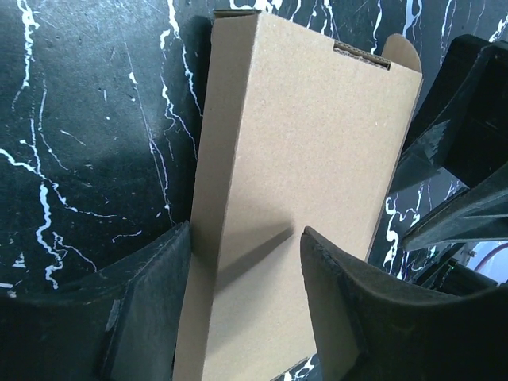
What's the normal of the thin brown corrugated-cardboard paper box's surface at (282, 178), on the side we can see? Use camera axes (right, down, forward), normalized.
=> x=0.62, y=0.35, z=-0.71
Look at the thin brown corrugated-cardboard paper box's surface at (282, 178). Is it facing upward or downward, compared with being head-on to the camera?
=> downward
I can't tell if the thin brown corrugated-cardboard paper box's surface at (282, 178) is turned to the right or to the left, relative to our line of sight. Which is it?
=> to the right
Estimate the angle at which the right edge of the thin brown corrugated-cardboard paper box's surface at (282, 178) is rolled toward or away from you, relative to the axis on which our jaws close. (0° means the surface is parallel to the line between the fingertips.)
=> away from me by 38 degrees
